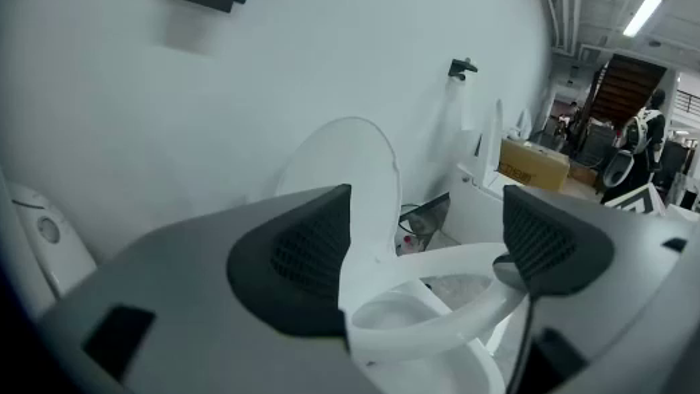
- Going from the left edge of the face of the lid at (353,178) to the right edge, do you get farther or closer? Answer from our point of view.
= Farther.
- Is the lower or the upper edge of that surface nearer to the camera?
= The upper edge.
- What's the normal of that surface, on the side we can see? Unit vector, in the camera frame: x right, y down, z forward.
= [0.55, 0.39, -0.74]
